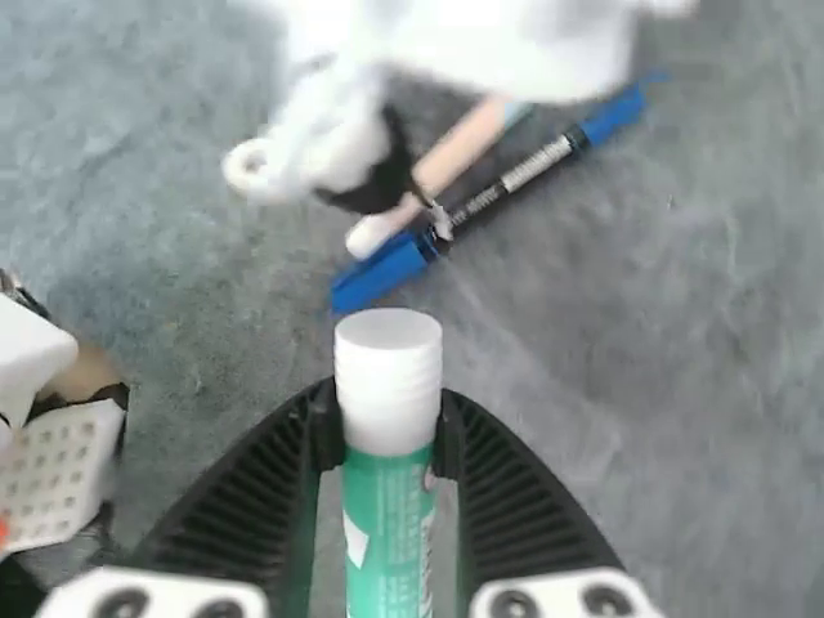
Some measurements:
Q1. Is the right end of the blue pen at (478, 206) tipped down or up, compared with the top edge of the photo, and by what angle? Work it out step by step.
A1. Ends: right (645, 93); left (330, 306)
Result: up by 34°

